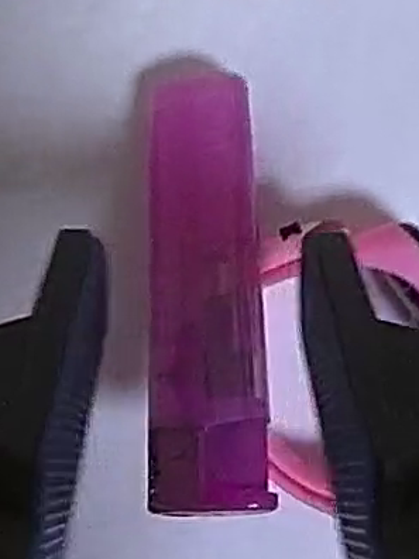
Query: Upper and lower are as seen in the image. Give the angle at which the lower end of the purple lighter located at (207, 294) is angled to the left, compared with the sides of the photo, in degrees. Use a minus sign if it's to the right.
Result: -3
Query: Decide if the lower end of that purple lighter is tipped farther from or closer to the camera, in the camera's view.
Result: Closer.
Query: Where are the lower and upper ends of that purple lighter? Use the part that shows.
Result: (217, 514) and (197, 73)
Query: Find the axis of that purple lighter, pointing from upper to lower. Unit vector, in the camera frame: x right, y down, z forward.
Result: (0.04, 0.93, -0.35)
